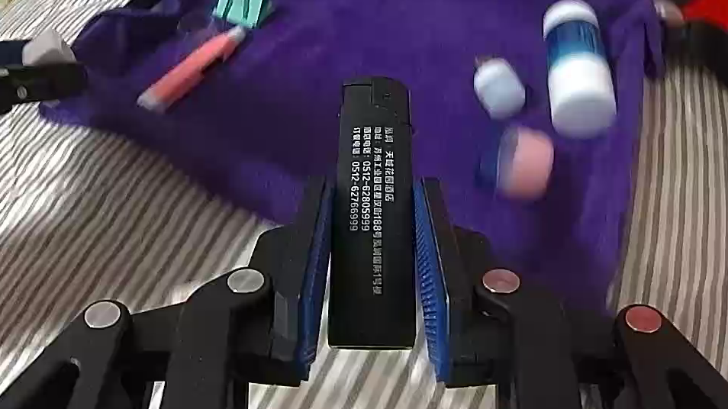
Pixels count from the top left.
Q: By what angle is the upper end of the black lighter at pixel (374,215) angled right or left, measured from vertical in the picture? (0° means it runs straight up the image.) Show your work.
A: Ends: upper (374,78); lower (375,350)
Result: 0 deg
